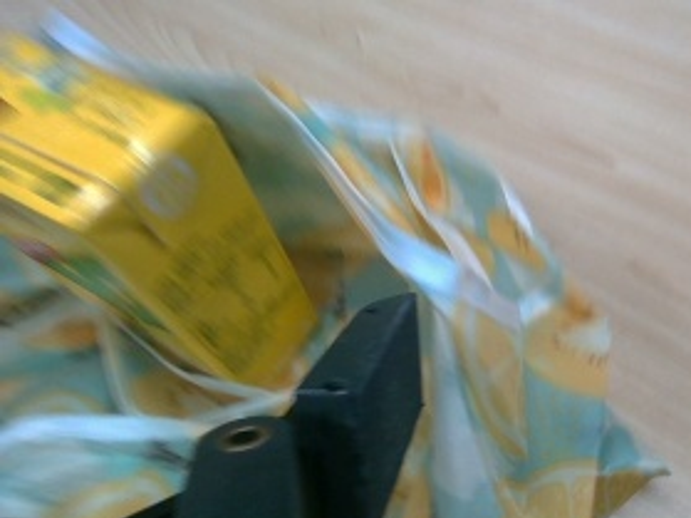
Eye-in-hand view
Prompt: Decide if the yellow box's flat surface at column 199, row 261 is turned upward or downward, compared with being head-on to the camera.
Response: down

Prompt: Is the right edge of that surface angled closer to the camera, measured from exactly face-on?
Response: no

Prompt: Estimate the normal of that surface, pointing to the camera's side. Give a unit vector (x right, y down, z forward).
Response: x=0.76, y=0.39, z=-0.53

